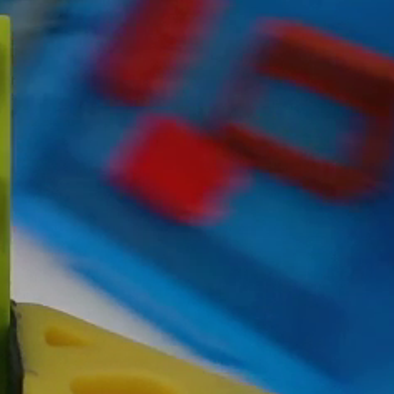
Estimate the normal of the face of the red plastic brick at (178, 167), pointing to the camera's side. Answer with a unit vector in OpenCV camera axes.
(0.21, -0.13, -0.97)

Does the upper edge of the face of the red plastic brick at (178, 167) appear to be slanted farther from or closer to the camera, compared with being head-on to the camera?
farther from the camera

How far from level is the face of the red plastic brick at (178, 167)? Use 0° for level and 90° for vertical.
5°

